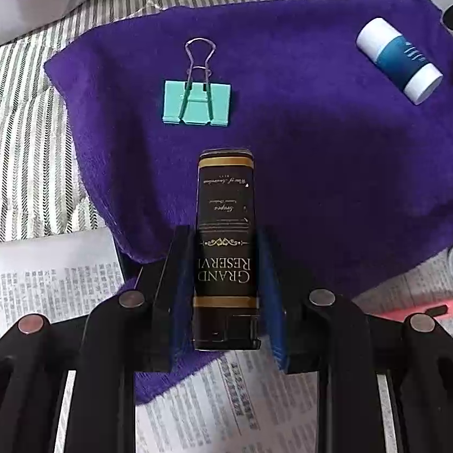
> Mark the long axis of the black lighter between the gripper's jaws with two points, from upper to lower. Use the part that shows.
<224, 149> and <228, 350>
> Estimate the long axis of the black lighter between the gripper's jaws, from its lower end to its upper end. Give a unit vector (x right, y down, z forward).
x=-0.02, y=-0.97, z=0.25
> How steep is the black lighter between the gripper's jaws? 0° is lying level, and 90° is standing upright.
3°
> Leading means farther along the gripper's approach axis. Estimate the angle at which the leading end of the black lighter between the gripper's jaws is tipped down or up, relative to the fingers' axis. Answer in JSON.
{"direction": "up", "degrees": 47}
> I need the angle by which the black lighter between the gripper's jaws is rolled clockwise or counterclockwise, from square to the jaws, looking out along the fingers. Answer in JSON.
{"direction": "counterclockwise", "degrees": 1}
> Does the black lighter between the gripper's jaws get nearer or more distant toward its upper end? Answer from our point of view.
More distant
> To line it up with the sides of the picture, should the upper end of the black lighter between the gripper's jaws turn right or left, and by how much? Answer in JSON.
{"turn": "right", "degrees": 1}
